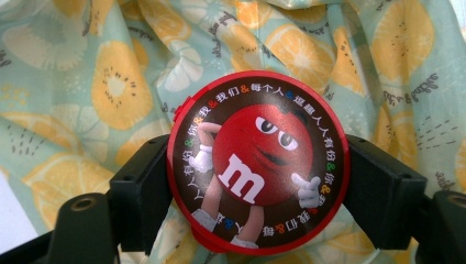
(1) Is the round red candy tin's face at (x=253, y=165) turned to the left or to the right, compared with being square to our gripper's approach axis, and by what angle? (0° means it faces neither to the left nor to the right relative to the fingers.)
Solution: 0 degrees
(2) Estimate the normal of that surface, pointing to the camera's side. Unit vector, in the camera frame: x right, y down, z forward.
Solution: (0.02, -0.10, -1.00)
